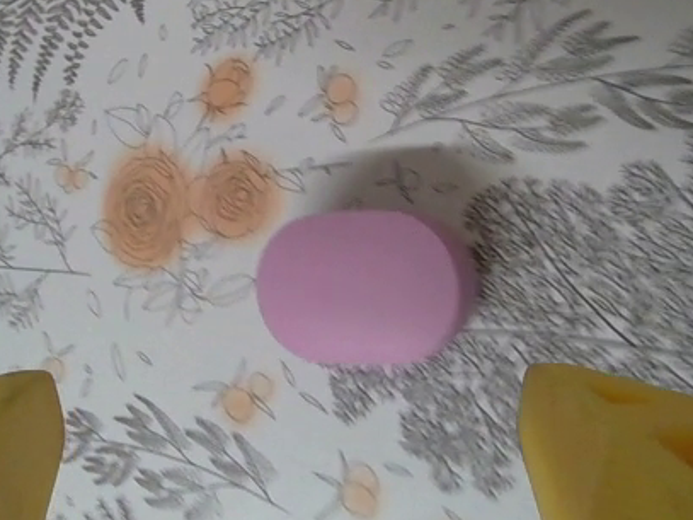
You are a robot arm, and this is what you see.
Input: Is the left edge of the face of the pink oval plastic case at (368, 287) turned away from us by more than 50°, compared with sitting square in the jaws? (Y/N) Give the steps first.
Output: Normal (right, down, forward): [-0.44, 0.06, -0.89]
Line between the fingertips: [1.00, -0.03, 0.09]
Result: N
